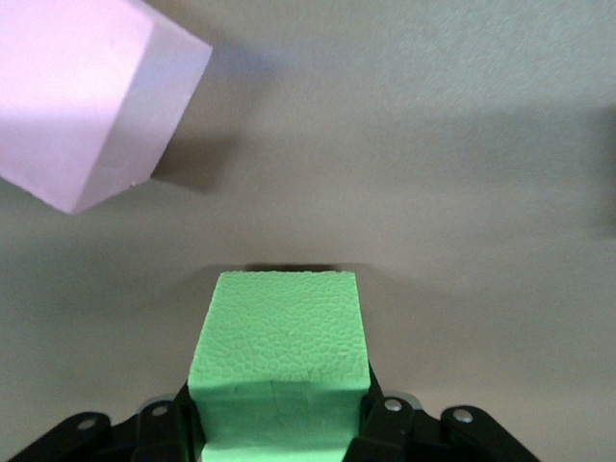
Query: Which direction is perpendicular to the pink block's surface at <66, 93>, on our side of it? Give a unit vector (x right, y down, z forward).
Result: (0.03, 0.34, -0.94)
